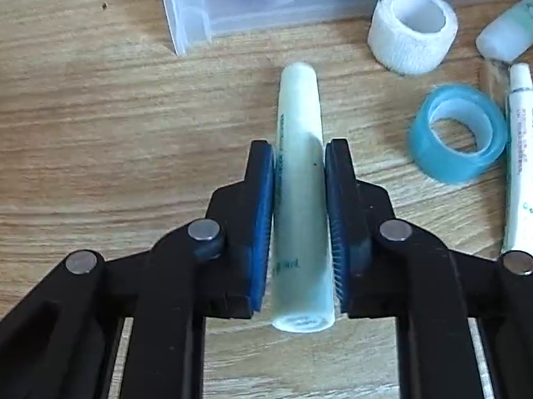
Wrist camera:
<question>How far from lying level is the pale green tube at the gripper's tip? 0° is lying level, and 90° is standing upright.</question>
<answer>18°</answer>
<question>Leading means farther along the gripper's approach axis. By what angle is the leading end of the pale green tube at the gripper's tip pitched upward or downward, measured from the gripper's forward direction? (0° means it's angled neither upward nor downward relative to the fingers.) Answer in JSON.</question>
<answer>{"direction": "up", "degrees": 17}</answer>
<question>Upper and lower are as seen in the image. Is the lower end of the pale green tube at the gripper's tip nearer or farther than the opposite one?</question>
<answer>nearer</answer>
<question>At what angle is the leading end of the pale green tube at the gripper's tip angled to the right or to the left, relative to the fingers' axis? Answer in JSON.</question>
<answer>{"direction": "none", "degrees": 0}</answer>
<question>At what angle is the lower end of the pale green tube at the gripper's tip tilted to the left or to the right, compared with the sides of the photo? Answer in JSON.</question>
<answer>{"direction": "right", "degrees": 1}</answer>
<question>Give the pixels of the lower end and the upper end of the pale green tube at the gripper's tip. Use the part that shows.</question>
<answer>(x=304, y=332) and (x=299, y=63)</answer>
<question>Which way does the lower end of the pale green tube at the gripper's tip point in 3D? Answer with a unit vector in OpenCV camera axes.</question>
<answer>(-0.05, 0.80, -0.60)</answer>
